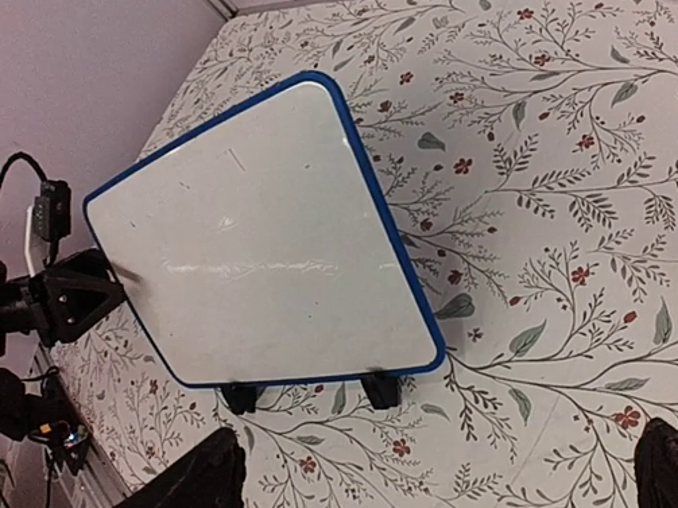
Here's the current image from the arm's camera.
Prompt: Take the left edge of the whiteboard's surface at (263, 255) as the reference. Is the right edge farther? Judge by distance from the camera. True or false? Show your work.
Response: Normal (right, down, forward): x=-0.41, y=0.42, z=-0.81
Result: False.

